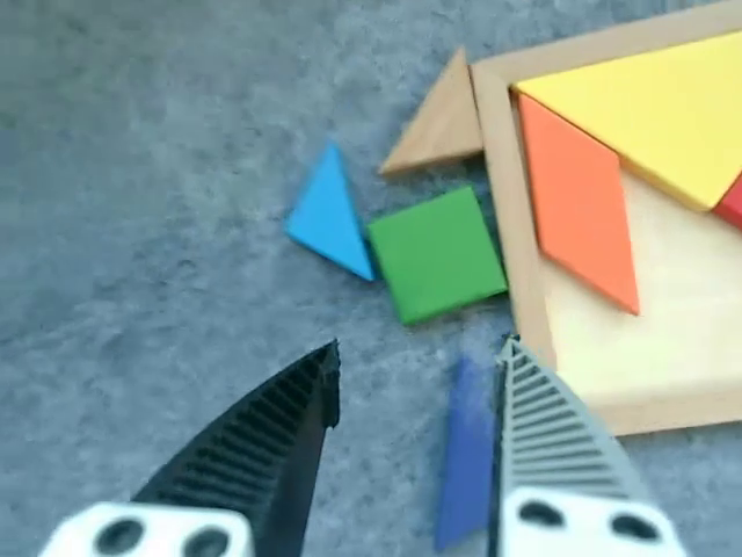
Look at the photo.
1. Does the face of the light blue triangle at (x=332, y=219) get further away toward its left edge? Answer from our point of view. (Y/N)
Y
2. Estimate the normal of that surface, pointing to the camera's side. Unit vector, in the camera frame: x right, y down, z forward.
[-0.18, -0.01, -0.98]
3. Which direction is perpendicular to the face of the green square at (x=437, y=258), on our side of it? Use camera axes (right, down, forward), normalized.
[-0.17, 0.01, -0.99]
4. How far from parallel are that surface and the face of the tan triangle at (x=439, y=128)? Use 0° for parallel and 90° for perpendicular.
2°
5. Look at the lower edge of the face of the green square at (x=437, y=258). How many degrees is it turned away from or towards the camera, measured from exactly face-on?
2° towards the camera
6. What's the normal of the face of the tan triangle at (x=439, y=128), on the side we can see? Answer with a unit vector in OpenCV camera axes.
[-0.18, -0.02, -0.98]
